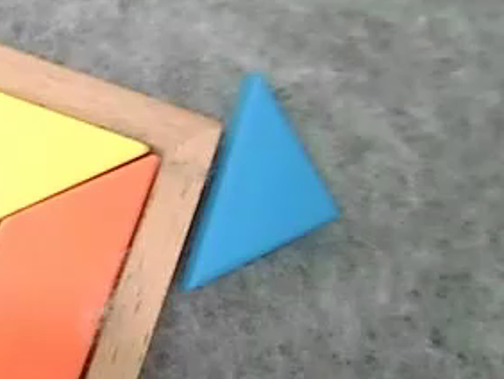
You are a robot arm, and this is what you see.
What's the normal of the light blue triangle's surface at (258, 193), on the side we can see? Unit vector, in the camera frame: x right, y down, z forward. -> x=0.36, y=-0.16, z=-0.92
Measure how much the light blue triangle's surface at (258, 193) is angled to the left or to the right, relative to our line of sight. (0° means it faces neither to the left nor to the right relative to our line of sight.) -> 22 degrees to the right.
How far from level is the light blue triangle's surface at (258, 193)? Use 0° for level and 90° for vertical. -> 0 degrees.
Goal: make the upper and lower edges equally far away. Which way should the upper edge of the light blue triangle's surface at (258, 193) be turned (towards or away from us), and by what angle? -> Turn it 10 degrees towards us.
